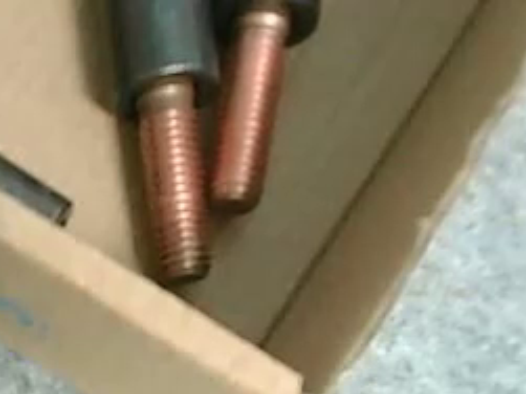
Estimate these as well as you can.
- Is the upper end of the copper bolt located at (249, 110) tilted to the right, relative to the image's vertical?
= Yes
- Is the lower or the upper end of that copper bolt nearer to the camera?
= The lower end
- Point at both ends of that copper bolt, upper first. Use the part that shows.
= (265, 0) and (234, 212)
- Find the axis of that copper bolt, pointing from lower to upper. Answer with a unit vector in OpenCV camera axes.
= (0.10, -0.95, 0.30)
